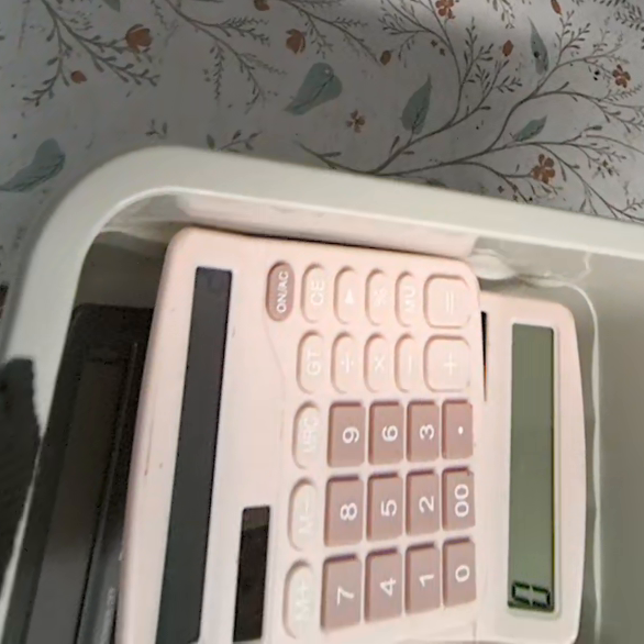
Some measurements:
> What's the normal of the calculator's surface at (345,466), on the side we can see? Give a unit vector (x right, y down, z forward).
x=0.50, y=0.03, z=-0.87
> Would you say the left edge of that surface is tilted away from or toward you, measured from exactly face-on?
toward me
